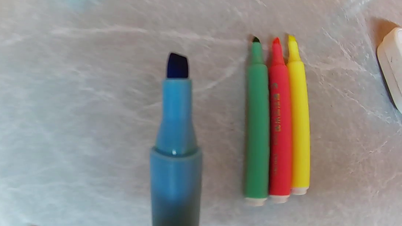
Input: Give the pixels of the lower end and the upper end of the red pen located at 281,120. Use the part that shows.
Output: 278,203 and 274,37
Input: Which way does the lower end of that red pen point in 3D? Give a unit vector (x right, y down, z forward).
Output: [-0.04, 0.97, -0.22]
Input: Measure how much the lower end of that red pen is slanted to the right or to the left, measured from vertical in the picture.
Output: to the right by 1°
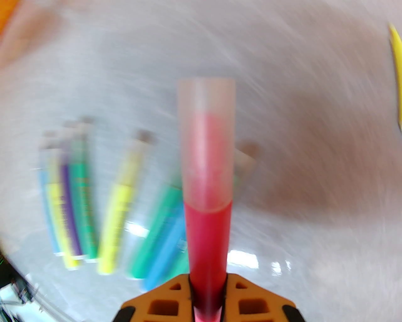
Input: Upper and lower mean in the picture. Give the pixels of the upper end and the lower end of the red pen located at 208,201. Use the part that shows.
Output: 206,77 and 209,321
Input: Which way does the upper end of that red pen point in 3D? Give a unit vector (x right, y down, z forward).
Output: [-0.02, -0.95, -0.31]
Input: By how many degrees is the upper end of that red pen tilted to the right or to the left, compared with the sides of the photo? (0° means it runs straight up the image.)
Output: to the left by 1°
